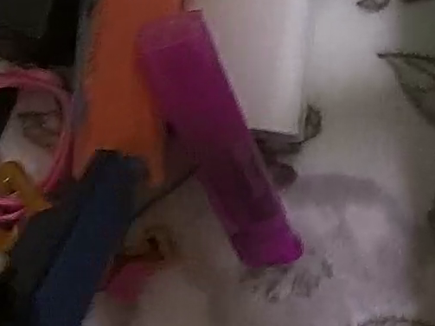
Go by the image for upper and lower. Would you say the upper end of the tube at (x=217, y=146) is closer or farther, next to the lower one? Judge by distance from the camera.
closer
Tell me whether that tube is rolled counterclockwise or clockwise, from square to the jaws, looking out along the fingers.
counterclockwise
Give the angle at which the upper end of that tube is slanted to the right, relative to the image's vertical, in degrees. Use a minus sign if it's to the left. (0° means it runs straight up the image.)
-27
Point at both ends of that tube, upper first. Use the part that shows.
(x=158, y=21) and (x=282, y=268)
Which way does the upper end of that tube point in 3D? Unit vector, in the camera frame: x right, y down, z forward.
x=-0.40, y=-0.79, z=-0.47
